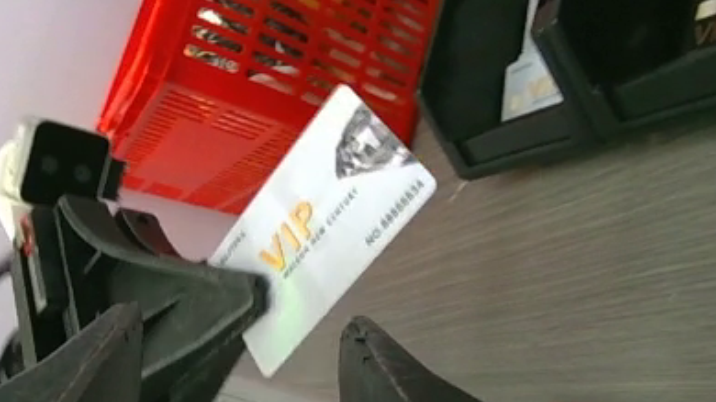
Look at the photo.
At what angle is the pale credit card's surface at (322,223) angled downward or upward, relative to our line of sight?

13 degrees up

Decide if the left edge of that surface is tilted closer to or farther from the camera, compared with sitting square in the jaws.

farther

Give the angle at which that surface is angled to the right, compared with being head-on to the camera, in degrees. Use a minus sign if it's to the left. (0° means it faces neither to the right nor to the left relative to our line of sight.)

-44

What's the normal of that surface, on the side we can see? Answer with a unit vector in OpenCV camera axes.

x=-0.65, y=-0.19, z=-0.74

